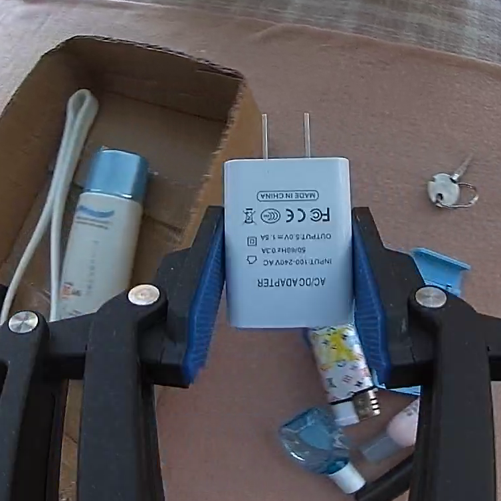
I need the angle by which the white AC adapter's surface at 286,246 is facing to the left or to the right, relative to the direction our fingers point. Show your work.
Normal (right, down, forward): x=-0.06, y=0.02, z=-1.00
Fingers: x=0.08, y=-0.56, z=0.83
Result: 1° right

